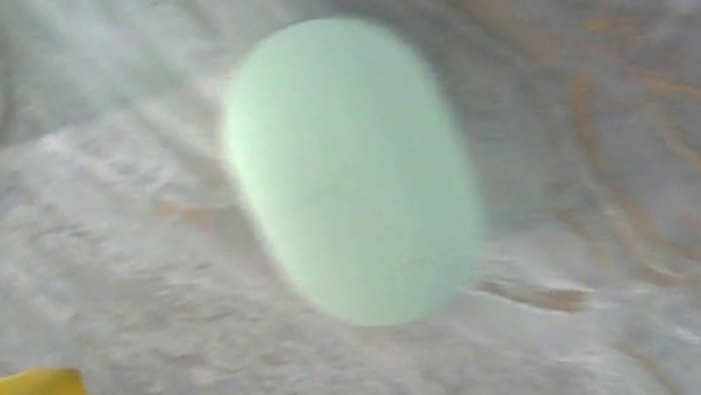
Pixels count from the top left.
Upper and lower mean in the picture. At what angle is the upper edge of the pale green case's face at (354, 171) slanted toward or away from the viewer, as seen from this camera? 15 deg toward
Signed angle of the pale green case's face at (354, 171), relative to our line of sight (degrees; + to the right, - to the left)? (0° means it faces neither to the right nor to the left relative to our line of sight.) -3
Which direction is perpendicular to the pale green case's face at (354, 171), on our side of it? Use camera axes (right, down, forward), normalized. [-0.06, 0.30, -0.95]
